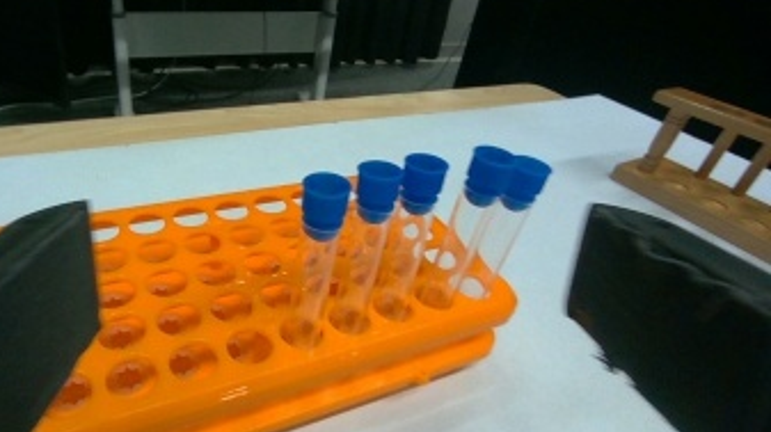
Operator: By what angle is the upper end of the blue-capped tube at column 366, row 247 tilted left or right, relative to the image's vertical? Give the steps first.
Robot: Ends: upper column 384, row 161; lower column 348, row 333
Result: right by 12°
